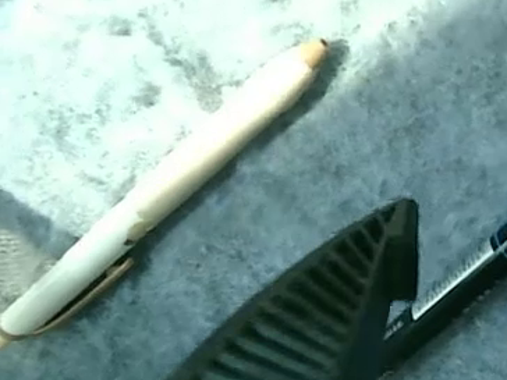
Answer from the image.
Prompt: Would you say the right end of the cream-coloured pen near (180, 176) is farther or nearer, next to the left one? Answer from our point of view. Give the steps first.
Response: Ends: right (323, 36); left (5, 351)
Axis, left to right (right, down, forward): [0.59, -0.56, -0.58]
Result: nearer

